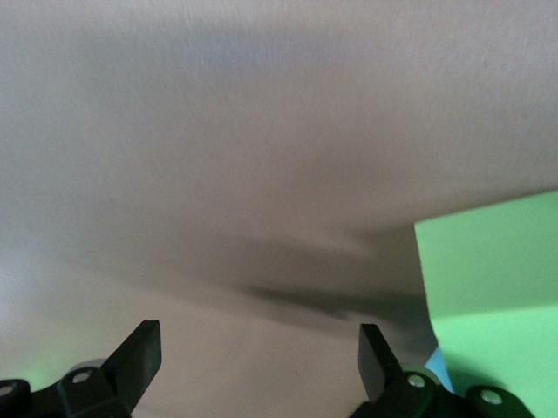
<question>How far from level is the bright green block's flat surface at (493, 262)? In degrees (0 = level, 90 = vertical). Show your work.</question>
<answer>Normal (right, down, forward): (-0.40, -0.82, -0.41)
Up: (-0.26, 0.42, -0.87)
Result: 83°.</answer>
